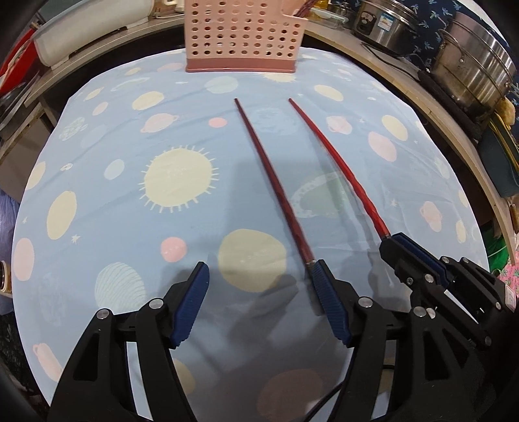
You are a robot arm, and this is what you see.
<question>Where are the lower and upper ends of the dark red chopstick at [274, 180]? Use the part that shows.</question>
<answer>[310, 263] and [234, 98]</answer>
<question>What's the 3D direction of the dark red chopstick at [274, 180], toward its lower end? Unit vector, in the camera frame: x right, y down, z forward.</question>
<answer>x=0.32, y=0.86, z=-0.40</answer>
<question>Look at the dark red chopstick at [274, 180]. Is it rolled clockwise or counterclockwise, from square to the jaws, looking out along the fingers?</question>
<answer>CCW.</answer>
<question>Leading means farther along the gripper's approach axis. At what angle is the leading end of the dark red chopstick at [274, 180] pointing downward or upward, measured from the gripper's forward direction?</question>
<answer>Up by 49 degrees.</answer>
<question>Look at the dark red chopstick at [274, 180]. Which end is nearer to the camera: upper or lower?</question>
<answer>Lower.</answer>
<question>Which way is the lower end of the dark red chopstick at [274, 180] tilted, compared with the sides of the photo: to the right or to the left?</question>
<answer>Right.</answer>
